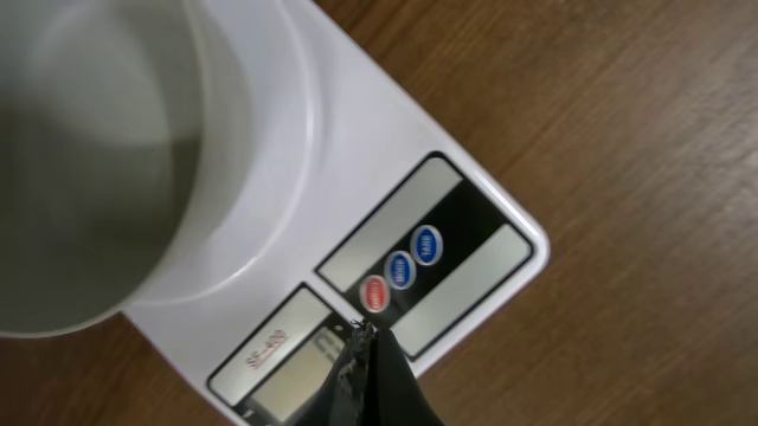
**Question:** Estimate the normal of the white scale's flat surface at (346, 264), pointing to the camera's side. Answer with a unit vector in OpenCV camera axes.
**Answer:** x=-0.10, y=0.17, z=-0.98

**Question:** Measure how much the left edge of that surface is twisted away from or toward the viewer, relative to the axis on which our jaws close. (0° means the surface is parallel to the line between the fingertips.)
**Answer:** 6 degrees away

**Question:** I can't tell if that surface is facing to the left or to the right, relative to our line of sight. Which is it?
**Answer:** Left

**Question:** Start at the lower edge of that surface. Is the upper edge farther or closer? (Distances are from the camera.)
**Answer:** Closer

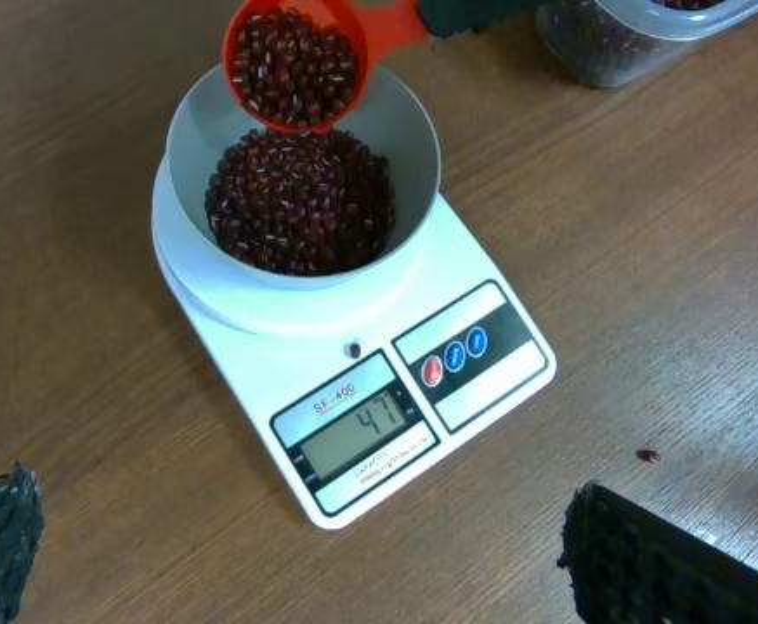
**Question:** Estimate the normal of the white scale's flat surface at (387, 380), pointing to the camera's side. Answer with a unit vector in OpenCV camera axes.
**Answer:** x=0.23, y=-0.22, z=-0.95

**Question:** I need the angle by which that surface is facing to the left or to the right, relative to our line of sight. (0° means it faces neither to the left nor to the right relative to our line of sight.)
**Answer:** 14 degrees right

